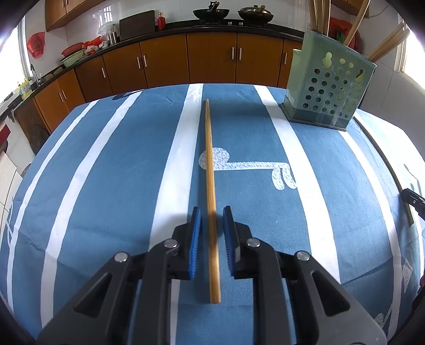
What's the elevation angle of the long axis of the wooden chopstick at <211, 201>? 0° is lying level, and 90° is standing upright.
0 degrees
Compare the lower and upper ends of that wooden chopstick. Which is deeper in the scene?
the upper end
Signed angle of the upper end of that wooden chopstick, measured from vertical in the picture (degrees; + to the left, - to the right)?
2
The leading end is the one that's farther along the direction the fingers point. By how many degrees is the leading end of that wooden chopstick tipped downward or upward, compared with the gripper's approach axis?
37 degrees upward
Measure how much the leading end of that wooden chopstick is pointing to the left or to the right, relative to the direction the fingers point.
2 degrees to the left
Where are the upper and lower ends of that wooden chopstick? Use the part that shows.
<207, 98> and <215, 303>
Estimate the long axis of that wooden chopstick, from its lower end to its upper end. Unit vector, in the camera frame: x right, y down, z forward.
x=-0.04, y=-0.79, z=0.62
